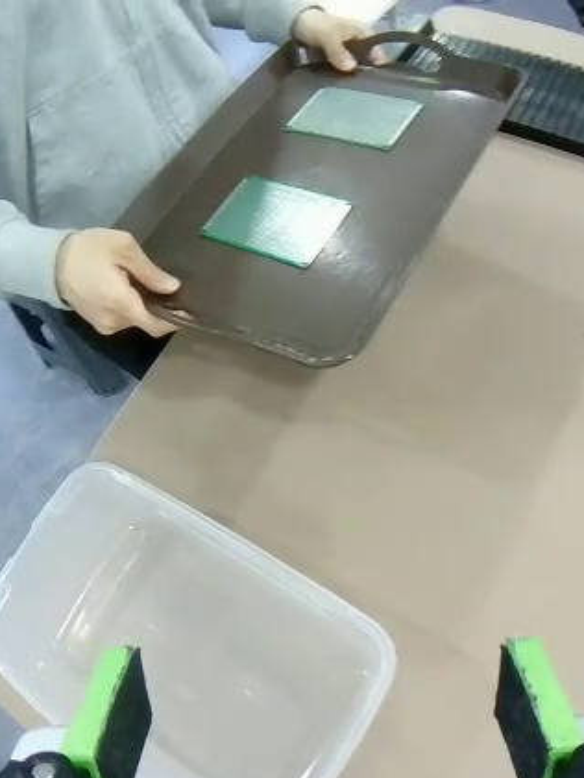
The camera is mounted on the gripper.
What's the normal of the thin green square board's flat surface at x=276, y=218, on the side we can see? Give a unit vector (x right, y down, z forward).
(-0.24, -0.49, -0.84)
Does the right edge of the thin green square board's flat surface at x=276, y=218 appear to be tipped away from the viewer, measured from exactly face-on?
no
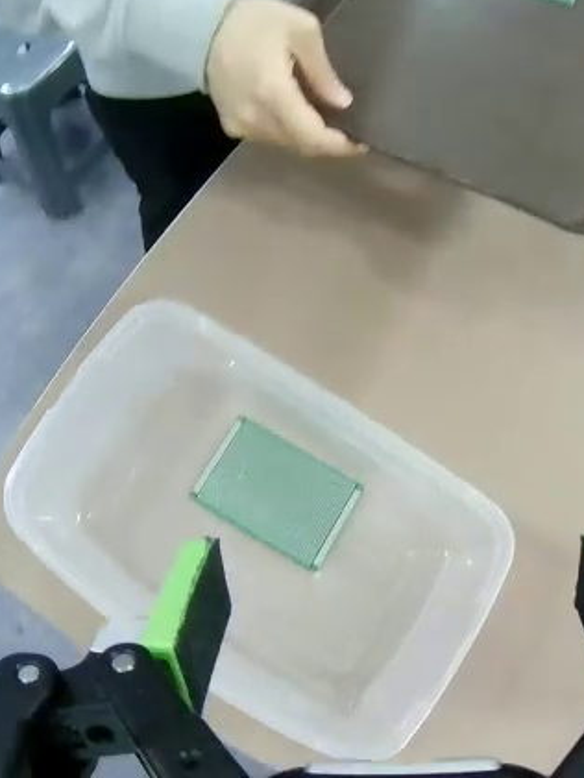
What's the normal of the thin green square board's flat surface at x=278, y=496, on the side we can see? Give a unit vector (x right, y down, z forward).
(-0.01, -0.28, -0.96)
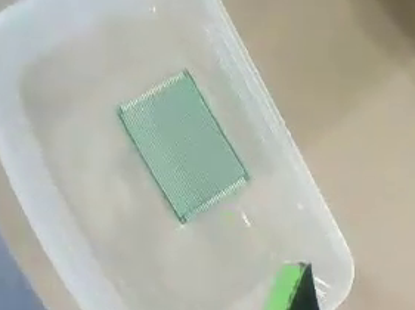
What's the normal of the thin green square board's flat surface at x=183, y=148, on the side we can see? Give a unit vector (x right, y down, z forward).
(0.14, -0.03, -0.99)
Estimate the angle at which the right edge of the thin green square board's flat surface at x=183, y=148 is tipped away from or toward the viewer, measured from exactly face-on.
5° away from the viewer
